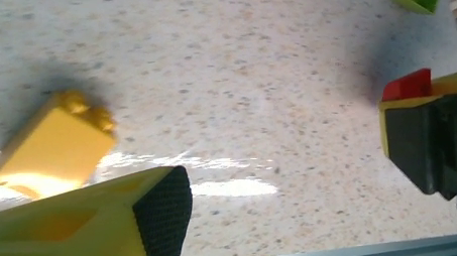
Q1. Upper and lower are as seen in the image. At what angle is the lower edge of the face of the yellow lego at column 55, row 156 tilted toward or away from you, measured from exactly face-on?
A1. away by 22 deg

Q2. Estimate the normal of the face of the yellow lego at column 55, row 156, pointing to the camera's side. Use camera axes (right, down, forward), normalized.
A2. x=0.34, y=0.33, z=-0.88

